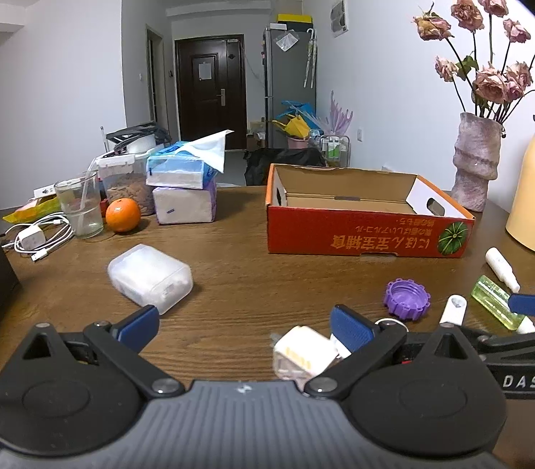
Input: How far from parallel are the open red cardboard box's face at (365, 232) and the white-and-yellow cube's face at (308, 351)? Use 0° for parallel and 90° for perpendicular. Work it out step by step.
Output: Normal (right, down, forward): (-0.04, 0.52, -0.85)
Other normal: (0.00, -0.87, -0.49)
Result: 88 degrees
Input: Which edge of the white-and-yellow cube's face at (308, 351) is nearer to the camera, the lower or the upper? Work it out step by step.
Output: Normal (right, down, forward): (0.00, -0.87, -0.49)
Result: The lower edge
